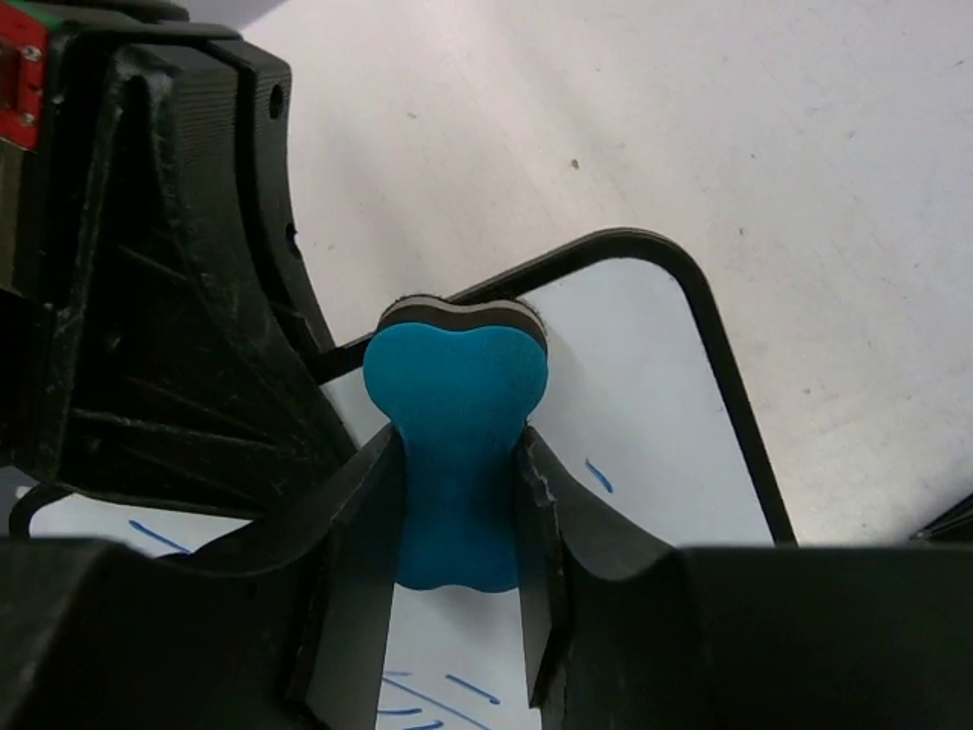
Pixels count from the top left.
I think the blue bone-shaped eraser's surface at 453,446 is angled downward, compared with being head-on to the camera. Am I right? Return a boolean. true
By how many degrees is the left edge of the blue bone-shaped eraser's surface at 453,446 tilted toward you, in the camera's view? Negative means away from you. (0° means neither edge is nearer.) -7
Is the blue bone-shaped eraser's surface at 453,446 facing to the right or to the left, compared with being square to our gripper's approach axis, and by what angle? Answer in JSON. {"direction": "left", "degrees": 3}
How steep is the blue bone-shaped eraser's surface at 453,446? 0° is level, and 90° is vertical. 37°
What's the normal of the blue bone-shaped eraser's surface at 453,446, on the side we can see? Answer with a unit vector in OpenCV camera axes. (-0.05, 0.37, -0.93)
